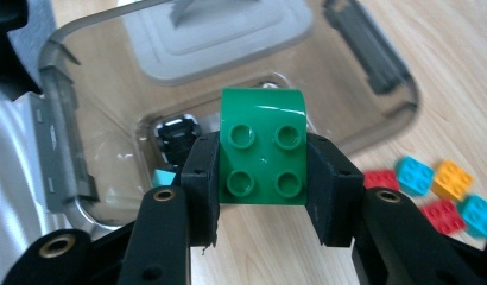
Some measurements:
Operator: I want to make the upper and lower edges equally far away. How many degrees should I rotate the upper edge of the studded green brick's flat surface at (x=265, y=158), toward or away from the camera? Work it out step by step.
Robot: Normal (right, down, forward): [-0.01, -0.06, -1.00]
Result: 0 degrees
